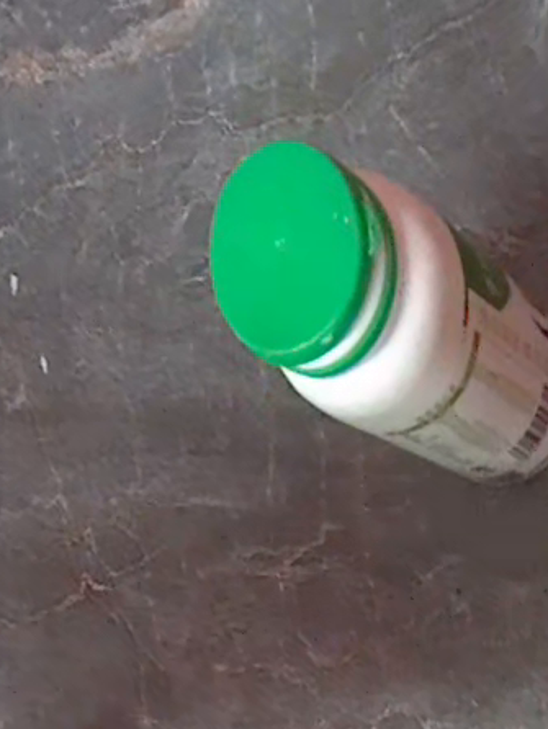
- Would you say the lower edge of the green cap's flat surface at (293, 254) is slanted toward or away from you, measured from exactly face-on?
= Toward
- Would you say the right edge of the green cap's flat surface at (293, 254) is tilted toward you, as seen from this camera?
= Yes
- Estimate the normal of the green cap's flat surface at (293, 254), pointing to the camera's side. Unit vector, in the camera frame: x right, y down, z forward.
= [-0.59, -0.19, -0.79]
